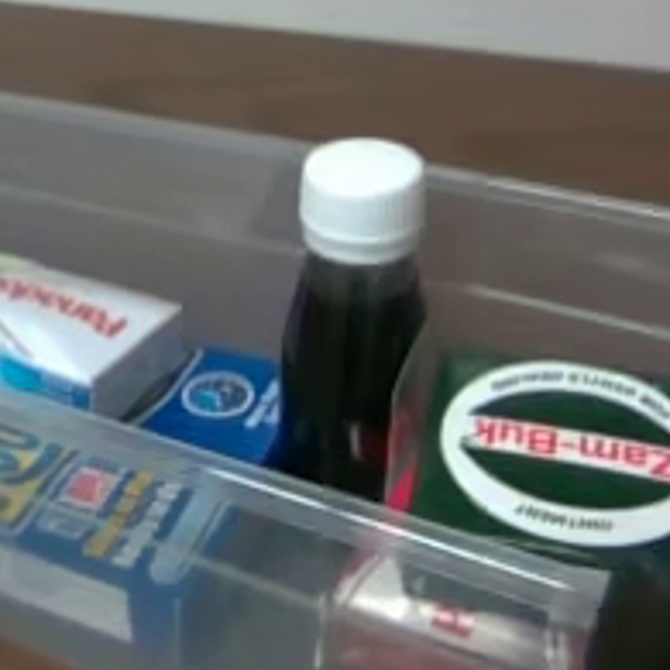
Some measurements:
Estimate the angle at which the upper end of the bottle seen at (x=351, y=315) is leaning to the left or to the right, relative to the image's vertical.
Right by 9°
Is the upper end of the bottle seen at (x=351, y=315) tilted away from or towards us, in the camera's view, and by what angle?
Towards by 28°
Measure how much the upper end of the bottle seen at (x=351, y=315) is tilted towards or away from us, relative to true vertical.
Away by 9°
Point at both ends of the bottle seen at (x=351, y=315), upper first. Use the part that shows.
(x=377, y=141) and (x=324, y=490)
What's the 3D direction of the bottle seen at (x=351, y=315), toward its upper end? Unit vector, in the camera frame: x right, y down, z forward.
[0.13, -0.87, -0.47]
